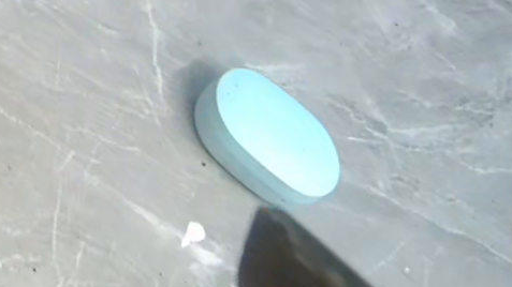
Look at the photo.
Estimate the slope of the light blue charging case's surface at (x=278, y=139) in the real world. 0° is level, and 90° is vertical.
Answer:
3 degrees
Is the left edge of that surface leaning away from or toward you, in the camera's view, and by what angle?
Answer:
37 degrees toward me
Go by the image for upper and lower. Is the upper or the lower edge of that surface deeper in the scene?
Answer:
The upper edge
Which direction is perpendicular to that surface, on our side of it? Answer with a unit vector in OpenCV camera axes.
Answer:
[0.55, -0.34, -0.76]
